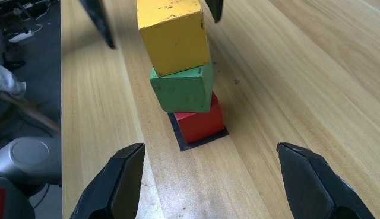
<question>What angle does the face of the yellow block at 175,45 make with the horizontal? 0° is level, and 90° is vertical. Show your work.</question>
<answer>Normal (right, down, forward): (0.17, 0.72, -0.67)
Up: (-0.17, -0.63, -0.76)
Result: 89°.</answer>
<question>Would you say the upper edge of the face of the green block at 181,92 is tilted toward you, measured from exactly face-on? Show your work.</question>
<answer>Normal (right, down, forward): (-0.09, 0.77, -0.64)
Result: Yep.</answer>
